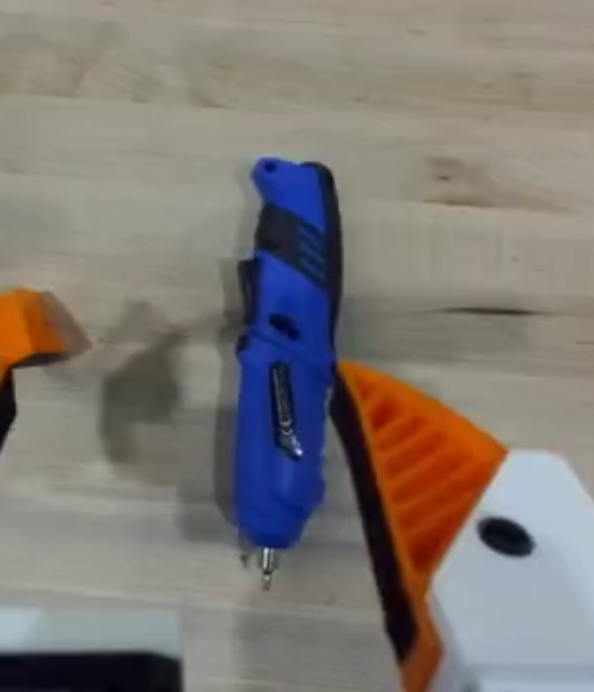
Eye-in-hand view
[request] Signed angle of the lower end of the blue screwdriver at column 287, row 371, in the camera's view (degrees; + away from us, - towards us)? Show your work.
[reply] Ends: lower column 268, row 587; upper column 305, row 159
Axis, upper to lower (right, down, forward): (-0.09, 1.00, -0.05)
Result: -1
